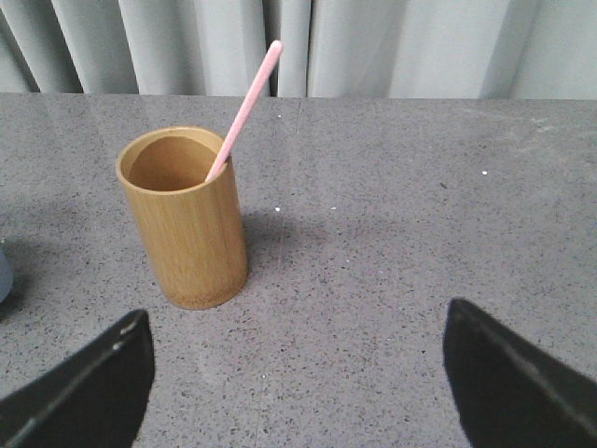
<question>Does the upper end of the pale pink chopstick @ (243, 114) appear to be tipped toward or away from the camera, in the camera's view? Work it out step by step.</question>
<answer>Ends: upper (279, 41); lower (208, 183)
Axis, lower to upper (right, down, forward): x=0.46, y=-0.61, z=-0.64
Result: toward the camera</answer>
